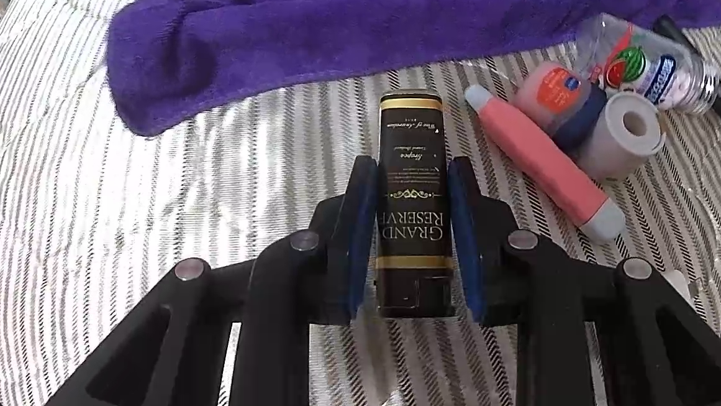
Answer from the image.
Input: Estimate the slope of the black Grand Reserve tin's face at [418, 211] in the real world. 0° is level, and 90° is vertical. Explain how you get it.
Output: Normal (right, down, forward): [-0.10, -0.25, -0.96]
Up: [-0.04, -0.31, -0.95]
Result: 4 degrees
